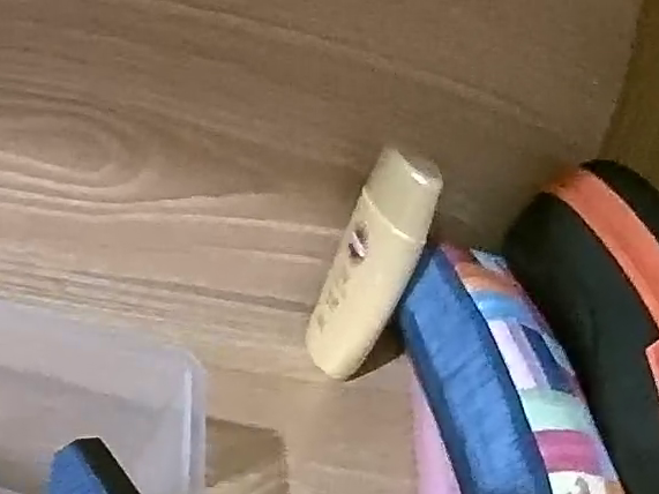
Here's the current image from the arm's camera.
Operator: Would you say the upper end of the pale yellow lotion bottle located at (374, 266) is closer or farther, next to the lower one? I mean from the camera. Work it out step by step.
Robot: Ends: upper (417, 155); lower (322, 373)
Axis, lower to upper (right, down, forward): (0.36, -0.82, -0.45)
Result: closer
